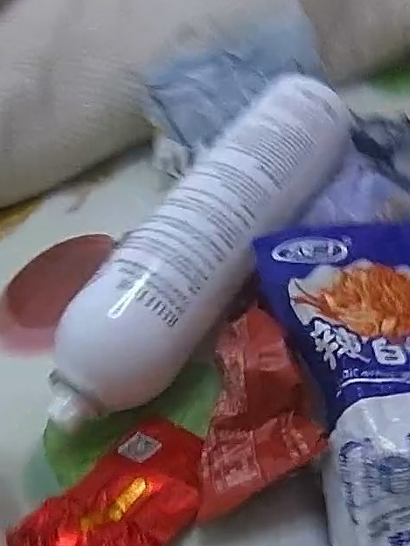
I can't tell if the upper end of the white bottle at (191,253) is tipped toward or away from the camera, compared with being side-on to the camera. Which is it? away from the camera
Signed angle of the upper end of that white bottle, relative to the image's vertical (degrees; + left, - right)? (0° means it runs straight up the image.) -37
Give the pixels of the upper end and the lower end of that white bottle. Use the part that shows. (325,84) and (62,428)
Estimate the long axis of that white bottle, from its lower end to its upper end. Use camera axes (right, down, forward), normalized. (0.53, -0.72, 0.45)
